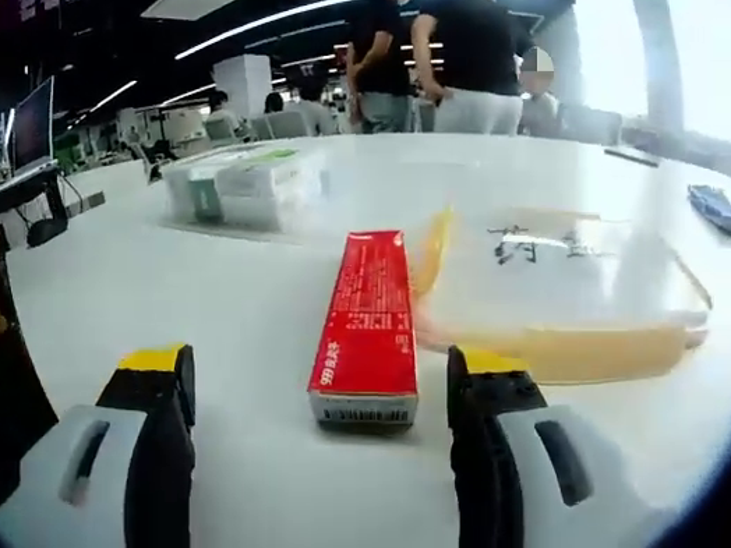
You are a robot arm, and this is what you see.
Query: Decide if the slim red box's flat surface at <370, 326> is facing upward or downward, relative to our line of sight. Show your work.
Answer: Normal (right, down, forward): (-0.02, -0.84, -0.55)
Result: up
